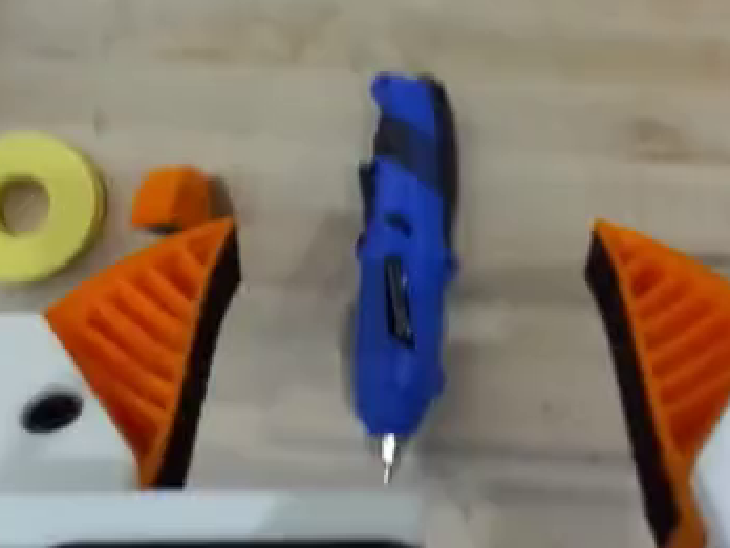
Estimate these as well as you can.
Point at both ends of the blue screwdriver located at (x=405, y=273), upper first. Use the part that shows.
(x=422, y=76) and (x=386, y=481)
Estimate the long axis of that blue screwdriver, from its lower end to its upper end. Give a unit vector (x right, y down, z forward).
x=0.10, y=-0.99, z=0.10
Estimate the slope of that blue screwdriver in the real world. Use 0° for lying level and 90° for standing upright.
1 degree.
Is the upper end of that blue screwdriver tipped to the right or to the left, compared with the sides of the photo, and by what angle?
5 degrees to the right.
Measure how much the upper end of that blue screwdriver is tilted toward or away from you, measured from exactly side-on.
7 degrees away from me.
